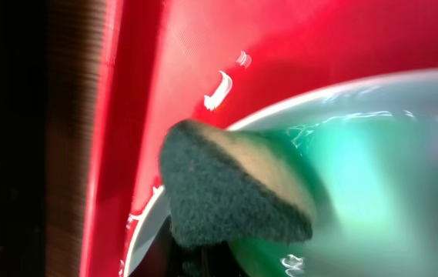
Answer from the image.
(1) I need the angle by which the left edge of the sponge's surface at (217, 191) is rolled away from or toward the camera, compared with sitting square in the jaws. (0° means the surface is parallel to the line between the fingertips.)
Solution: 18 degrees away from the camera
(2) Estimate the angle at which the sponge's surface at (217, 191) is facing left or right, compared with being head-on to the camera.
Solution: 13 degrees left
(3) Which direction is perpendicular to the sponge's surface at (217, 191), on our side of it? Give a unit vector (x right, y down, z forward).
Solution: [-0.21, 0.05, -0.98]
